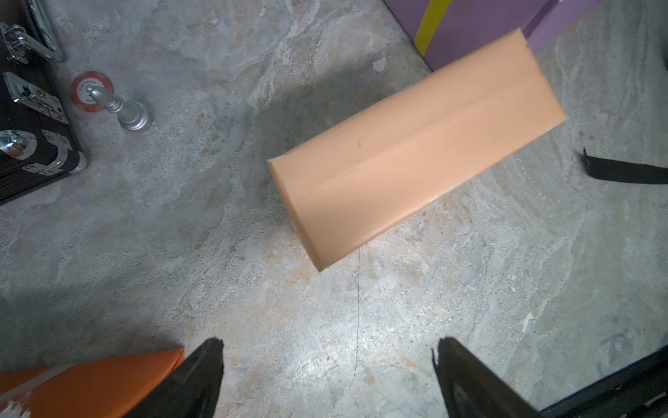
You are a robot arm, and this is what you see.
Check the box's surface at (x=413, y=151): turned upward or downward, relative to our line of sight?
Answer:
up
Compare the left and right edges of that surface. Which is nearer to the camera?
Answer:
left
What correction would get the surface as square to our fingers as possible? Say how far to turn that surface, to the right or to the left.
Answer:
turn it 4 degrees left
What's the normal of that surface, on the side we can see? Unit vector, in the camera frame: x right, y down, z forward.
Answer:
[0.08, -0.09, -0.99]
